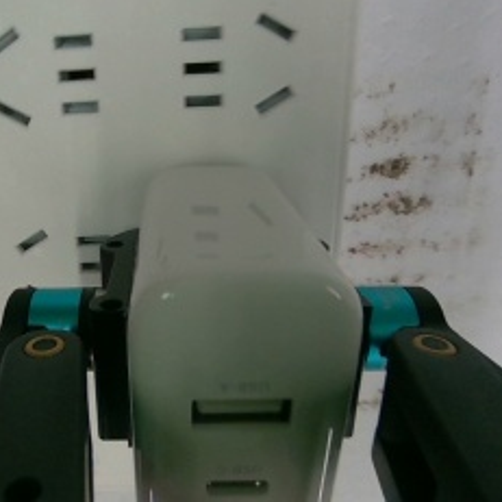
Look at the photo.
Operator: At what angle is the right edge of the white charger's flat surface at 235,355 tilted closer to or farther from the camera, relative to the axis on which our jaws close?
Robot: Closer to the camera by 1 degree
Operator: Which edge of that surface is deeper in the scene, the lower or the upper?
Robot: The lower edge
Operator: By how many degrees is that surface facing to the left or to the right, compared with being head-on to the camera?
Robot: To the right by 9 degrees
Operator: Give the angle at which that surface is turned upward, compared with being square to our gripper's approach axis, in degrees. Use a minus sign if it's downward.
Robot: -3
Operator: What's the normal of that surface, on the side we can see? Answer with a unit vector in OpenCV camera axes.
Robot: x=0.16, y=0.37, z=-0.91
